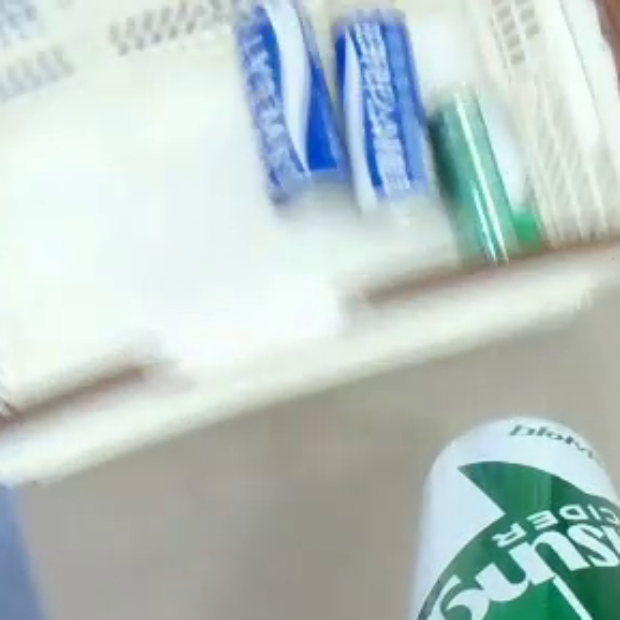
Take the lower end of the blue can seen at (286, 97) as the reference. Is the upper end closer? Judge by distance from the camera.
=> No.
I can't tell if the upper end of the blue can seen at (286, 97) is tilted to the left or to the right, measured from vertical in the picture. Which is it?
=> Left.
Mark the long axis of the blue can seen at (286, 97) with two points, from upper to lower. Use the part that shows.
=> (263, 1) and (310, 194)
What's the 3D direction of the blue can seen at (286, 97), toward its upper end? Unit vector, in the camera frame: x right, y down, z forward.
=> [-0.27, -0.95, 0.17]
